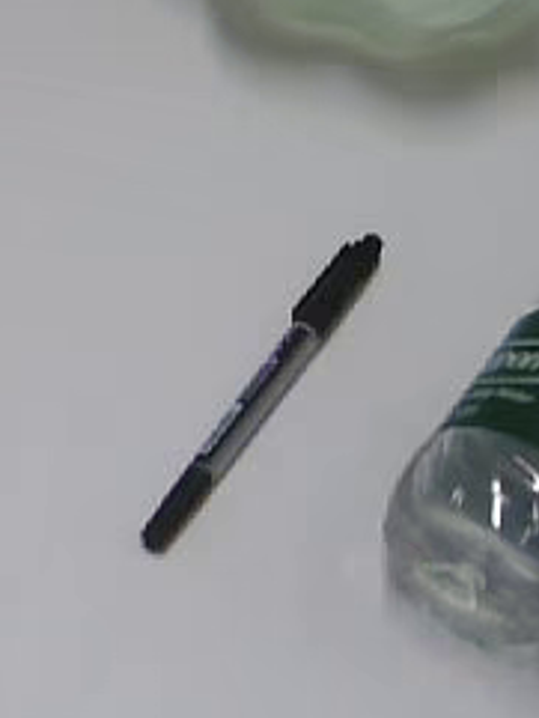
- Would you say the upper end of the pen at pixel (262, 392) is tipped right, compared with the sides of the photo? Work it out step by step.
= Ends: upper (376, 235); lower (148, 550)
Result: yes
